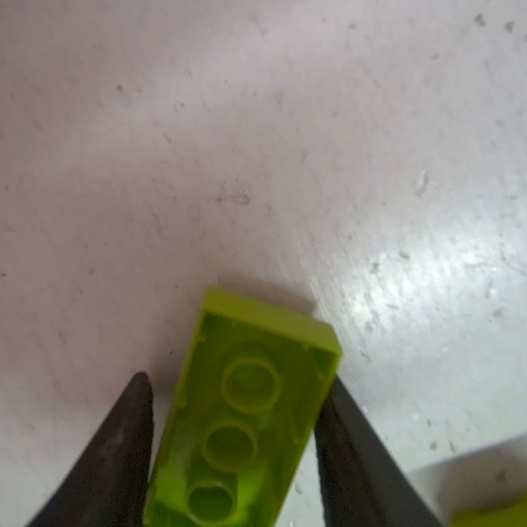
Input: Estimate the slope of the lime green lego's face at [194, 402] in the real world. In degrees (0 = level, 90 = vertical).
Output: 3 degrees
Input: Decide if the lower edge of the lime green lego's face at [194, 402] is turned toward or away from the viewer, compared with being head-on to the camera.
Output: away
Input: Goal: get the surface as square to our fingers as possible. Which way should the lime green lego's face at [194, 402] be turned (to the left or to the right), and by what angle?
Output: turn it right by 5 degrees
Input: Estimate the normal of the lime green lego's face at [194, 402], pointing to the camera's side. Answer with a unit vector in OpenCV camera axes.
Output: (0.02, 0.35, -0.94)
